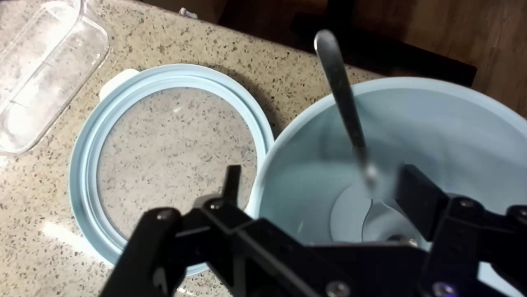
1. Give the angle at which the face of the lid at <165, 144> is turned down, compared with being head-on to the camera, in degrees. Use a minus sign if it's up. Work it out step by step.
Normal (right, down, forward): [-0.10, -0.21, -0.97]
Result: -14
